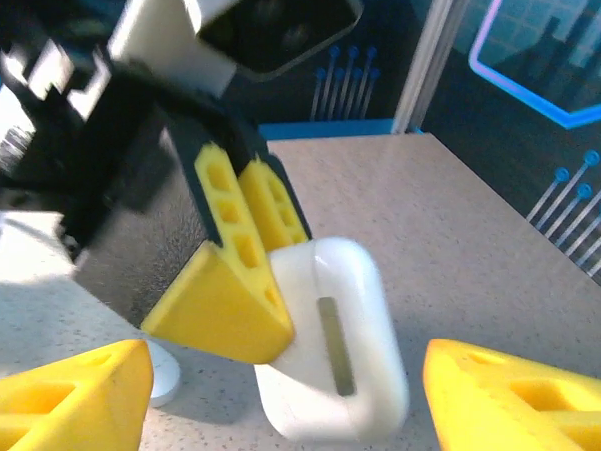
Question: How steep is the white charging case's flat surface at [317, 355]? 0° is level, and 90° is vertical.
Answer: 54°

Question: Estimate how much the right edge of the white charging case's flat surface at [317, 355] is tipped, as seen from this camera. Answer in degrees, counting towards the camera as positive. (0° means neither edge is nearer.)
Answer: 18

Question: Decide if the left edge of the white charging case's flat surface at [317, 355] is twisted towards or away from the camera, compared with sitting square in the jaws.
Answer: away

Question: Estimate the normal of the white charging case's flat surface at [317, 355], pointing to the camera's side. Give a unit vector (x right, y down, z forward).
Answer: x=-0.33, y=-0.03, z=-0.94

